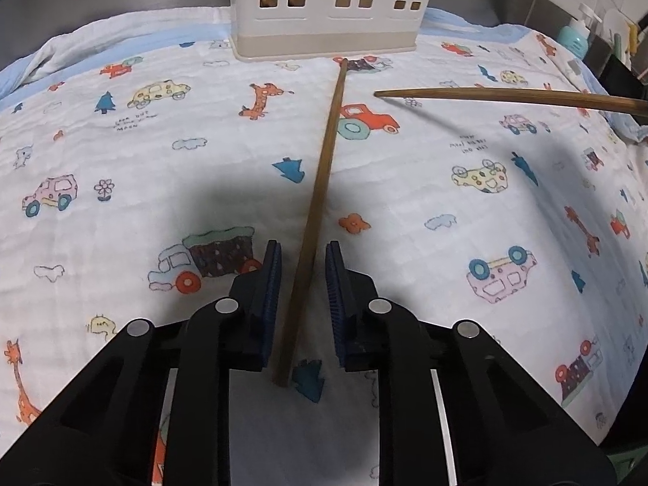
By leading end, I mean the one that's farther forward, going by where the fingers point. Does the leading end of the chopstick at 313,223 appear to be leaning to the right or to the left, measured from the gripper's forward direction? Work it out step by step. Ends: upper 344,59; lower 279,386
Axis, lower to upper (right, down, forward): x=0.15, y=-0.88, z=0.44
Fingers: x=-0.07, y=-0.48, z=0.88
Result: to the right
